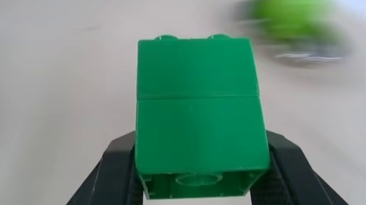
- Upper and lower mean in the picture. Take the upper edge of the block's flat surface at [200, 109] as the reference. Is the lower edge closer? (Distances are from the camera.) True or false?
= True
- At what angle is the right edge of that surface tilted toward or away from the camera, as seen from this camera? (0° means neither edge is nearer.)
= 5° away from the camera
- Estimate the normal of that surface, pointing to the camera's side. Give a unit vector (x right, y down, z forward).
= [0.03, -0.47, -0.88]
